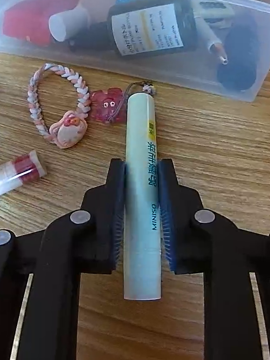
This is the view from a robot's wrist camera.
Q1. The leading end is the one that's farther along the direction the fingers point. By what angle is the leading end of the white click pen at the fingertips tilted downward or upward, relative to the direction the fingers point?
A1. Up by 37 degrees

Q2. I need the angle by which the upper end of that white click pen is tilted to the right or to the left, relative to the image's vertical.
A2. Left by 2 degrees

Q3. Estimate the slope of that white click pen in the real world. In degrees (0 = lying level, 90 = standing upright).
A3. 2 degrees

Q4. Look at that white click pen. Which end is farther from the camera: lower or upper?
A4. Upper

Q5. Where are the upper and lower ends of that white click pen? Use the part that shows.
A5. (138,93) and (144,300)

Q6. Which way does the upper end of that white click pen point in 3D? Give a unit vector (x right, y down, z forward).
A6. x=-0.02, y=-0.93, z=0.36

